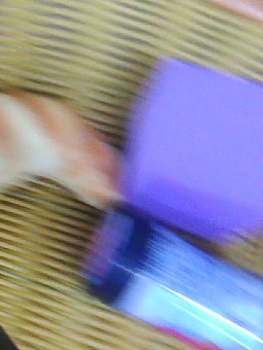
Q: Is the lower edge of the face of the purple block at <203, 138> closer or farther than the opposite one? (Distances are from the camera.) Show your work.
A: Normal (right, down, forward): [0.30, -0.28, -0.91]
Result: Closer.
